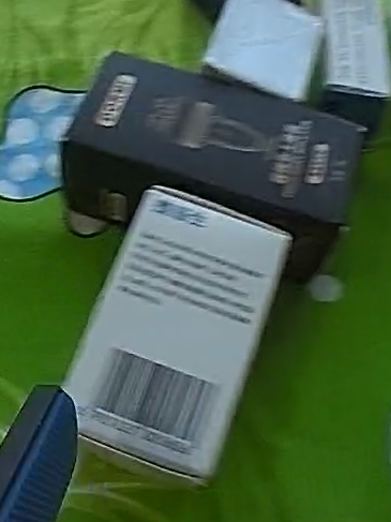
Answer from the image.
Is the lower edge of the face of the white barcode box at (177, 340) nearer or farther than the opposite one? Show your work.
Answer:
Normal (right, down, forward): [0.08, -0.39, -0.92]
Result: Nearer.
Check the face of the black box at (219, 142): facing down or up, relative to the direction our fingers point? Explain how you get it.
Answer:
Normal (right, down, forward): [0.12, -0.43, -0.90]
Fingers: [0.04, -0.32, 0.95]
Result: Up.
